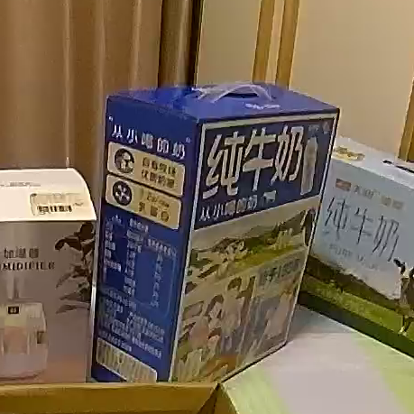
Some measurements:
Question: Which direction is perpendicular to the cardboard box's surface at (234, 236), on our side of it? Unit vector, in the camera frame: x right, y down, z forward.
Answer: [0.78, 0.31, -0.54]

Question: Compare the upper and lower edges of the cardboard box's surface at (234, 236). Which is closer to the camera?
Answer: Upper.

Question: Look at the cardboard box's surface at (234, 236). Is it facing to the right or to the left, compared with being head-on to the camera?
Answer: Right.

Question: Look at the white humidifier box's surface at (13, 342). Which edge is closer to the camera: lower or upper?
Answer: Upper.

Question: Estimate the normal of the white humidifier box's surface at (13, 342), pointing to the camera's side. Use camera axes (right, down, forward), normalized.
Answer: [0.30, 0.37, -0.88]

